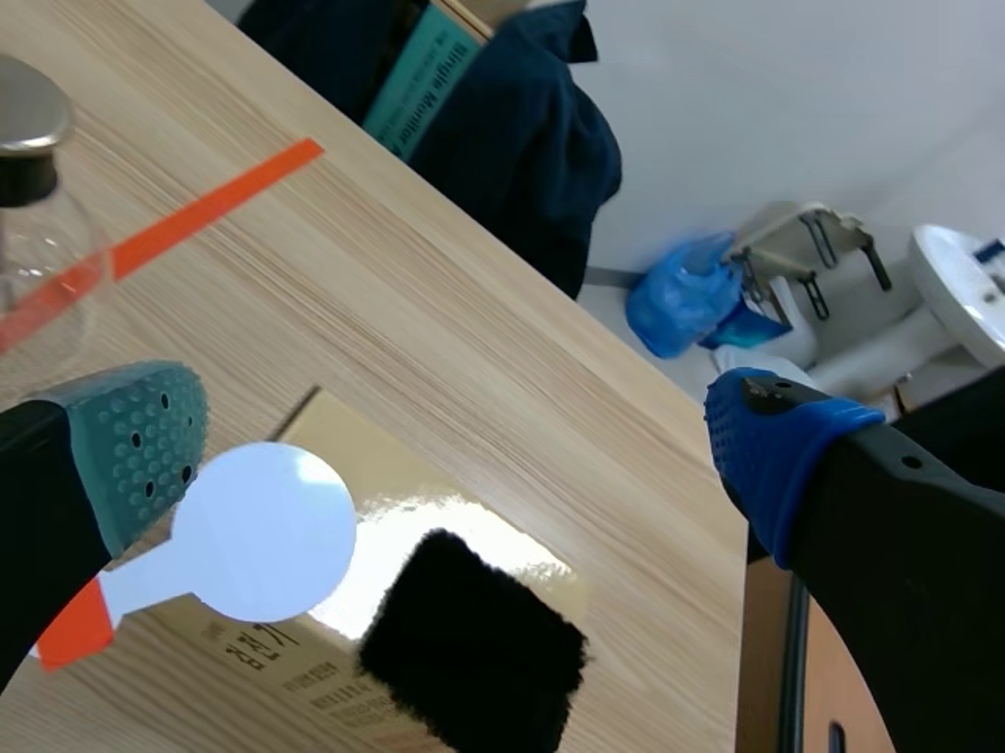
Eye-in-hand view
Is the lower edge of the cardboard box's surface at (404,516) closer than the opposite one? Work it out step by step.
Normal (right, down, forward): (0.51, -0.49, -0.70)
Result: yes
